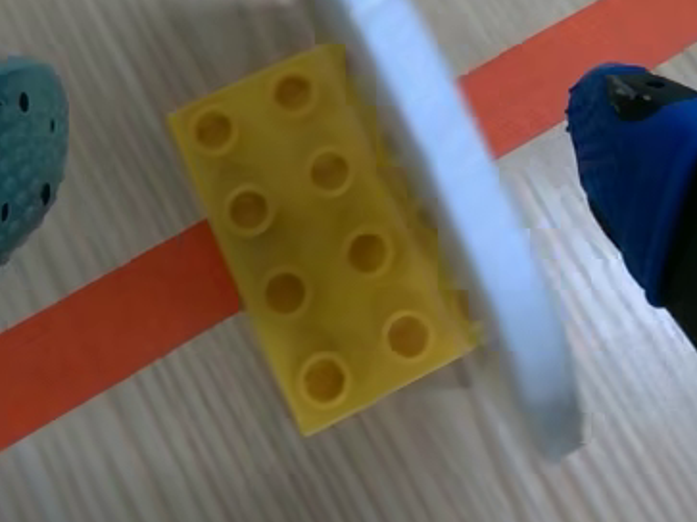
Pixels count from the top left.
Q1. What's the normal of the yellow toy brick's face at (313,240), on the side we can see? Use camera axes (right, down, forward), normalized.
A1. [0.02, 0.00, -1.00]

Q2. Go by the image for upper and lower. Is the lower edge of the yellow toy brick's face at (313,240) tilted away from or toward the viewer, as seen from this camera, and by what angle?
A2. Toward by 1°

